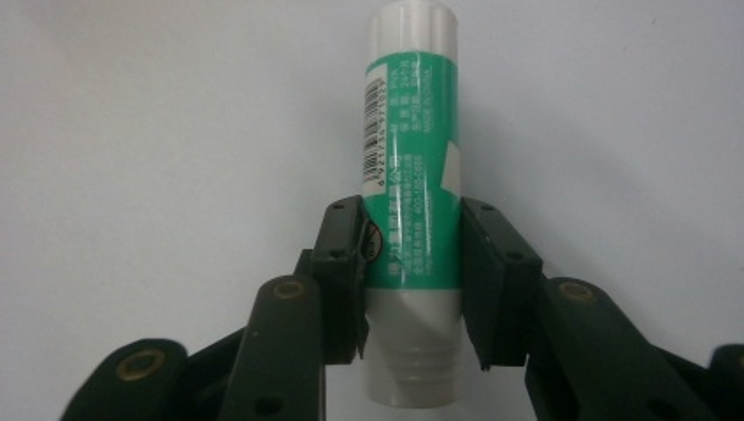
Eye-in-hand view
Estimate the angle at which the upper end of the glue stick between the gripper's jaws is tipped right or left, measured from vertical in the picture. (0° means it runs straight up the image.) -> 0 degrees
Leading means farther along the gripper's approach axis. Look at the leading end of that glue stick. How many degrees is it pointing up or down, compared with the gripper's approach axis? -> 67 degrees up
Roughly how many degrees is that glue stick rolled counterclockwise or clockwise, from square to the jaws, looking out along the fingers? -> 0 degrees
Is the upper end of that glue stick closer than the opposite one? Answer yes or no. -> No
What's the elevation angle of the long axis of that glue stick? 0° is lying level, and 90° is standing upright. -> 6 degrees
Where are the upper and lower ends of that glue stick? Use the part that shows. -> (412, 0) and (411, 407)
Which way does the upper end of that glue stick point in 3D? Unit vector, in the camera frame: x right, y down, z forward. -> x=0.01, y=-0.99, z=0.11
